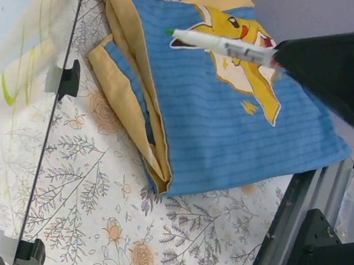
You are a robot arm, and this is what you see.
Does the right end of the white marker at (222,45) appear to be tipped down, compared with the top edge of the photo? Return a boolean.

true

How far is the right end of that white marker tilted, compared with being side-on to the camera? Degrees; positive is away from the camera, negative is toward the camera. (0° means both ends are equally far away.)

3

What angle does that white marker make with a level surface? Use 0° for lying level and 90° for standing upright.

34 degrees

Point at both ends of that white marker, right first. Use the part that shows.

(284,60) and (166,31)

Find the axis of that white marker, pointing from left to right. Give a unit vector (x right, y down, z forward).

[0.93, 0.38, 0.05]

